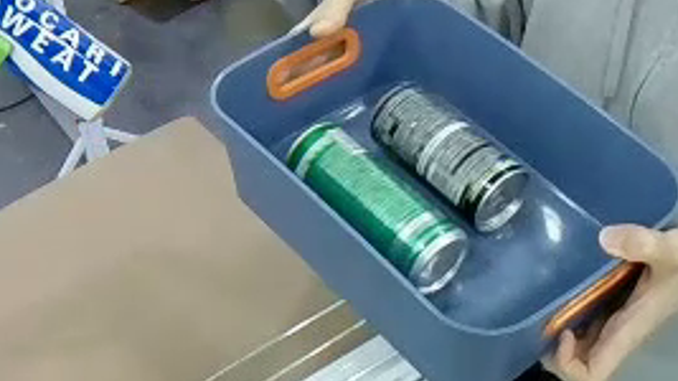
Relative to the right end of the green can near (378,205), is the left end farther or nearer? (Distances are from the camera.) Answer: farther
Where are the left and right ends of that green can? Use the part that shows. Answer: (300,136) and (455,274)
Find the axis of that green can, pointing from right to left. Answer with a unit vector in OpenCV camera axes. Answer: x=-0.61, y=-0.56, z=0.57
